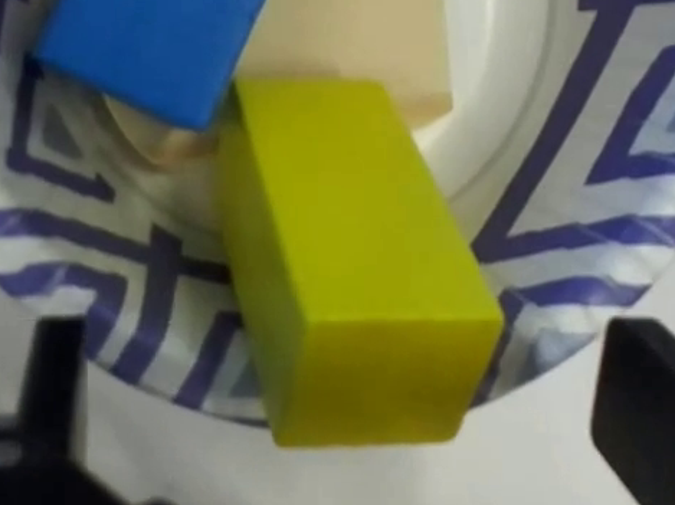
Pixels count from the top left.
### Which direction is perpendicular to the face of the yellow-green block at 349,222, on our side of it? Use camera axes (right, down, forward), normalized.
(0.17, -0.77, -0.61)

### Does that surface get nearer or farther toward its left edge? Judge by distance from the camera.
nearer

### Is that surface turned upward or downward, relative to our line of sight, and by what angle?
53° up

